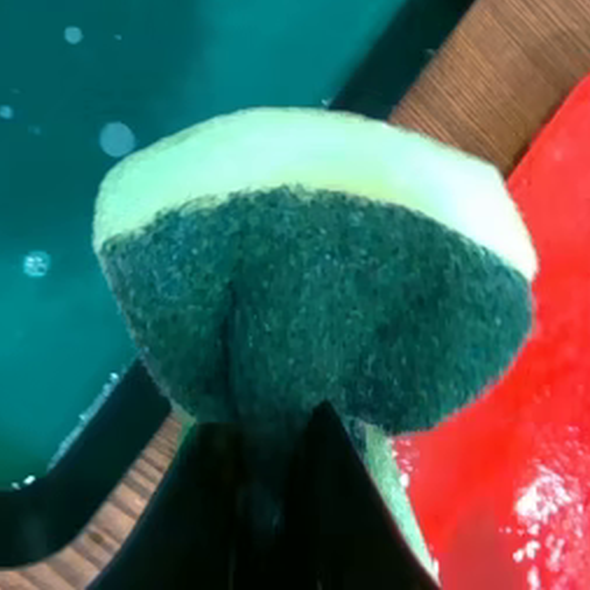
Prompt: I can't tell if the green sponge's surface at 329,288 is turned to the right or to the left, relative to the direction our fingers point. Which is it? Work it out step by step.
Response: Normal (right, down, forward): x=0.16, y=0.58, z=-0.80
Fingers: x=-0.02, y=-0.58, z=0.82
Result: To the right

